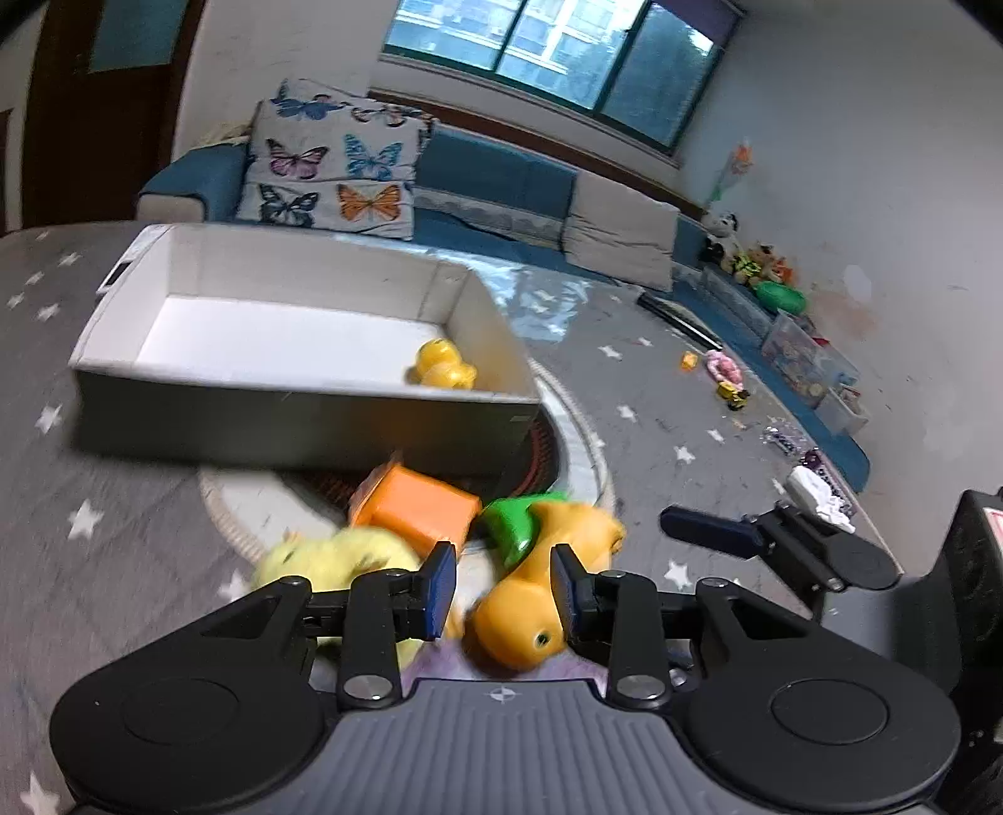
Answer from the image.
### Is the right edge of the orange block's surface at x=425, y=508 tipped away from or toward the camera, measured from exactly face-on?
away from the camera

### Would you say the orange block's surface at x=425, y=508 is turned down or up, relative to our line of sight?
up

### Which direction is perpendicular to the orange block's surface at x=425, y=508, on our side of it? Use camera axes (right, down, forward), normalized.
(0.35, -0.72, -0.60)

